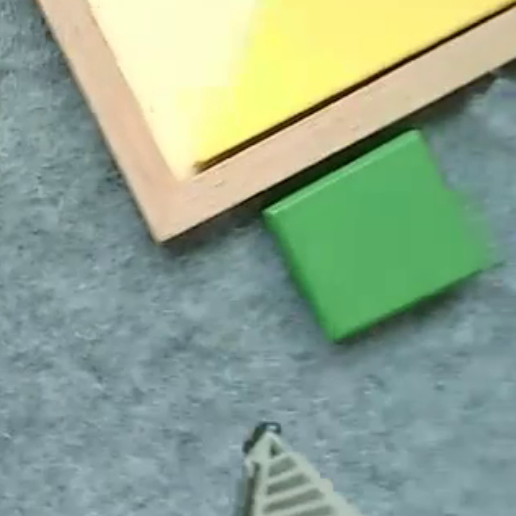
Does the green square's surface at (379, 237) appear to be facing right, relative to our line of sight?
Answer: yes
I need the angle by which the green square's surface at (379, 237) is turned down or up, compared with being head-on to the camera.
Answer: down by 1°
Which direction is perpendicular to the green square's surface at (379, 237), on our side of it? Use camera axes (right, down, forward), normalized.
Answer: (0.16, 0.04, -0.99)
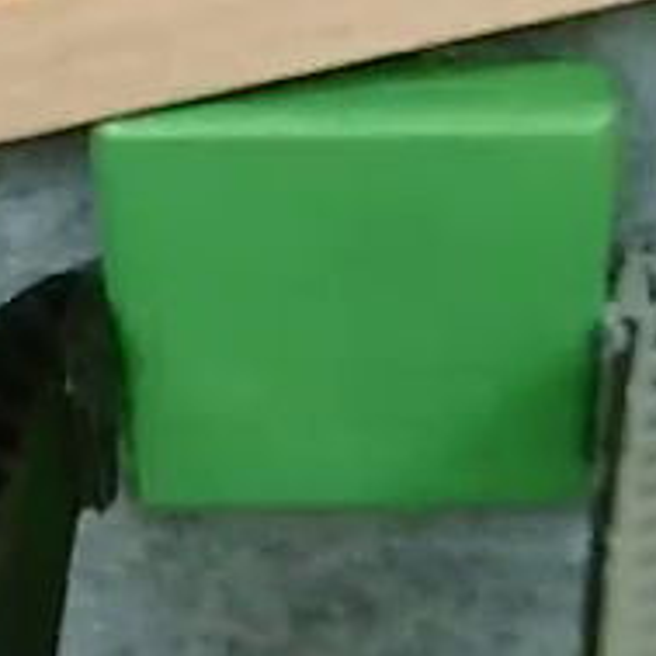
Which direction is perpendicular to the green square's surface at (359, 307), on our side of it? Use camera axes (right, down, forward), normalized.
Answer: (-0.01, 0.61, -0.79)
